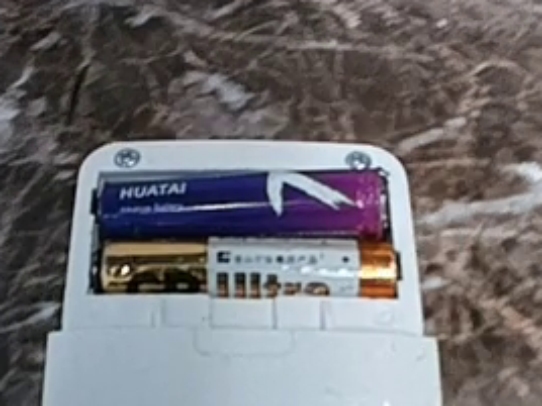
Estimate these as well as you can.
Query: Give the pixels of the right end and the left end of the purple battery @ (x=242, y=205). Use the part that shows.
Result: (x=385, y=210) and (x=98, y=208)
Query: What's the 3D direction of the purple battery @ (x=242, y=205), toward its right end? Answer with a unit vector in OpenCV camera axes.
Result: (1.00, 0.01, 0.04)
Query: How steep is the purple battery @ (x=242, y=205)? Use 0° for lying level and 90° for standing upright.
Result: 11 degrees
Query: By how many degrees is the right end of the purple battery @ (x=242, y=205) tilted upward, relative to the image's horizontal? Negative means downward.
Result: 0
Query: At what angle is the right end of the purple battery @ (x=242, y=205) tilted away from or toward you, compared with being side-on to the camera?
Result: 0 degrees
